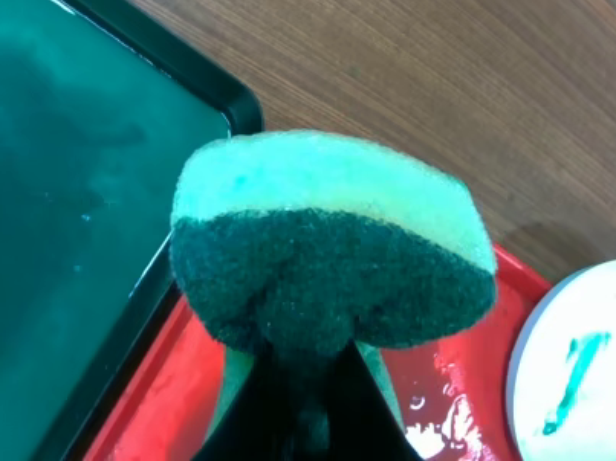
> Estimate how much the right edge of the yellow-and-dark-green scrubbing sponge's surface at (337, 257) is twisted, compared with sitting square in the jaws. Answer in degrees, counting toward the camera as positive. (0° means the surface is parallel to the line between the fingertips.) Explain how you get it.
Normal (right, down, forward): [0.04, 0.66, -0.75]
Line between the fingertips: [1.00, 0.01, -0.01]
Result: -3
